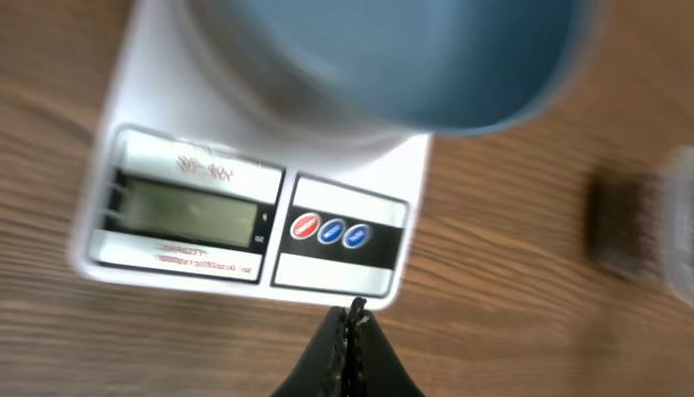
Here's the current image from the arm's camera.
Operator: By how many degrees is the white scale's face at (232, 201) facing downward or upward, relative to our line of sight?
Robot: down by 4°
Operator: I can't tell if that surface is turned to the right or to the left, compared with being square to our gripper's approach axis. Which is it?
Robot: right
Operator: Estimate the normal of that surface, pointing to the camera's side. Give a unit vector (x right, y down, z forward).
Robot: x=0.41, y=0.06, z=-0.91
